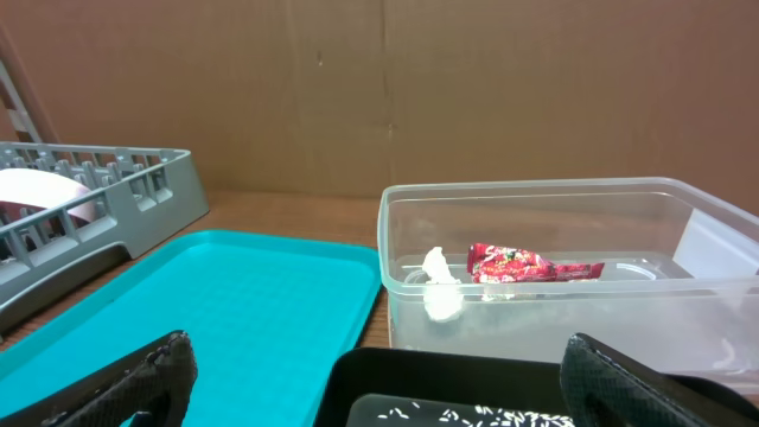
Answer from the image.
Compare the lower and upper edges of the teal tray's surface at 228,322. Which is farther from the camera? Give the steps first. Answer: Normal (right, down, forward): [-0.04, -0.90, -0.43]
Result: The upper edge
